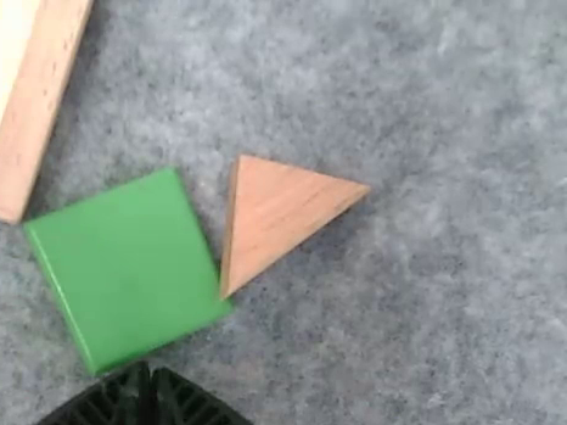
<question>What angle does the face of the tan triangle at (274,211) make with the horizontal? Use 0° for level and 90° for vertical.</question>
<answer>2°</answer>
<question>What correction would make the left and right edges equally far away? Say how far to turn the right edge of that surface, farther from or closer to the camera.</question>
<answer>Turn it closer to the camera by 21°</answer>
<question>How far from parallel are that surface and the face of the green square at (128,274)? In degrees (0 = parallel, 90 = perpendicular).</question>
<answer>1°</answer>
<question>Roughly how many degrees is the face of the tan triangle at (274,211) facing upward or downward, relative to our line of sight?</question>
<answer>Up by 9°</answer>
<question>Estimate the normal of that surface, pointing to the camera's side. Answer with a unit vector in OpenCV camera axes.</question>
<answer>[0.36, -0.15, -0.92]</answer>
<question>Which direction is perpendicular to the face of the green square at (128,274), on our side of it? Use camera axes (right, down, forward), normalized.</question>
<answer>[0.38, -0.12, -0.92]</answer>
